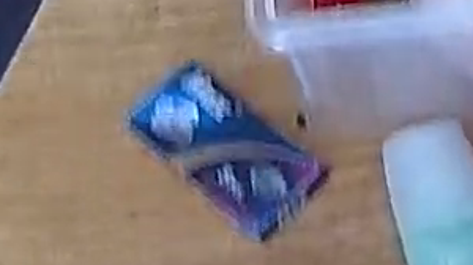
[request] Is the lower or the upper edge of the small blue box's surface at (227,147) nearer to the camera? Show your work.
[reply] Normal (right, down, forward): x=-0.16, y=-0.32, z=-0.93
Result: the lower edge
